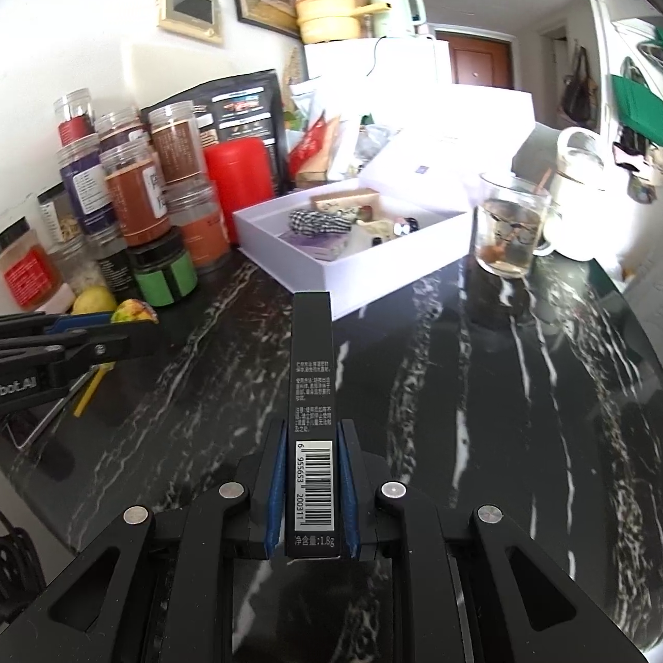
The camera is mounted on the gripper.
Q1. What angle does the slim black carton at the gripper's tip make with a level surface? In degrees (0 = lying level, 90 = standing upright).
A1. 7 deg

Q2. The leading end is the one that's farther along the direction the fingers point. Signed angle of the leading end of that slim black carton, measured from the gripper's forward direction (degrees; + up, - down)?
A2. 36

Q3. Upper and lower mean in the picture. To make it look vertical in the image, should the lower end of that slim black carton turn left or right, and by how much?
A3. 0 deg

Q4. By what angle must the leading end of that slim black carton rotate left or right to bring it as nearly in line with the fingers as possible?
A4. 0 deg

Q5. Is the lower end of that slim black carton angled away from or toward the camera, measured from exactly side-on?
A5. toward

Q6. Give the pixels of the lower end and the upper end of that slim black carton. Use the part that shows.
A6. (312, 558) and (312, 291)

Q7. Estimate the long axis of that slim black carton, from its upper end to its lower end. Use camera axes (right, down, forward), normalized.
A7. (0.04, 0.74, -0.67)

